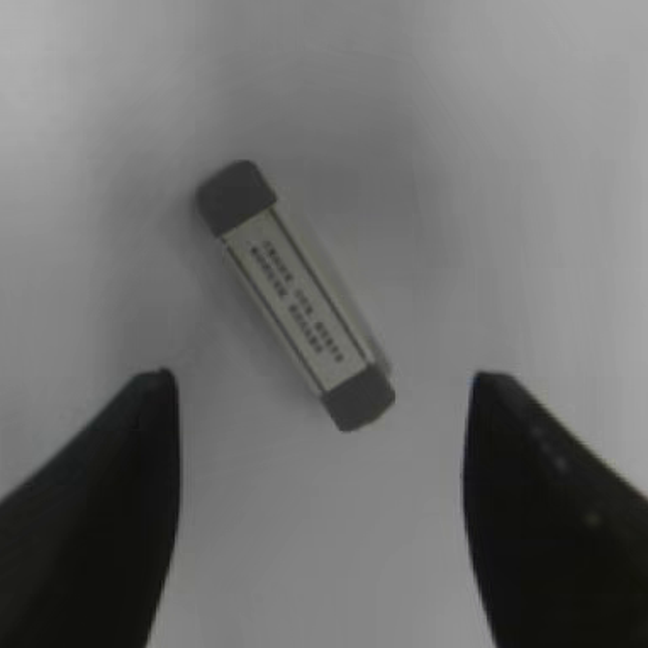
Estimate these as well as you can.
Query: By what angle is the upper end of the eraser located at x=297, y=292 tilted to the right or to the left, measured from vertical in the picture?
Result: left by 31 degrees
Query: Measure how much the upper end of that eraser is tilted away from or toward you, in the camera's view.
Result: toward by 21 degrees
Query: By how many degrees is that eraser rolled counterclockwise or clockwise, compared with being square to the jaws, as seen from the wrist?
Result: CCW by 29 degrees
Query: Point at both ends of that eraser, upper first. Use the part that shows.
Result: x=223, y=168 and x=374, y=419
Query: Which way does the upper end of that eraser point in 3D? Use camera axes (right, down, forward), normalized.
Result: x=-0.48, y=-0.78, z=-0.40
